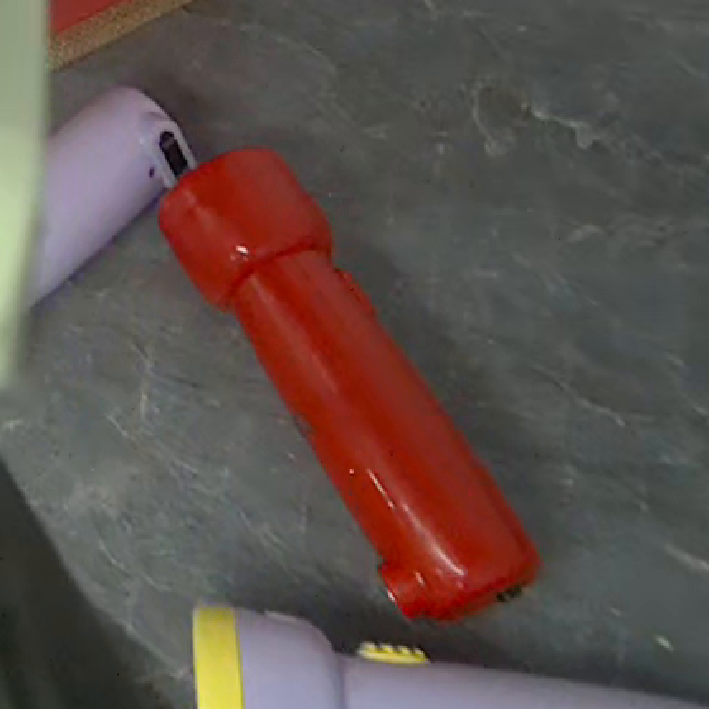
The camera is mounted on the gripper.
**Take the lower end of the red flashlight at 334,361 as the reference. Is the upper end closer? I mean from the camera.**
Nope

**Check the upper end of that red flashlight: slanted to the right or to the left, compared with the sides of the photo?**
Left

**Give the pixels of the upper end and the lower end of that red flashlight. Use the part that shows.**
209,161 and 487,605

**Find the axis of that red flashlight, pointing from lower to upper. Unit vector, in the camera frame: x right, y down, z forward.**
(-0.49, -0.84, 0.23)

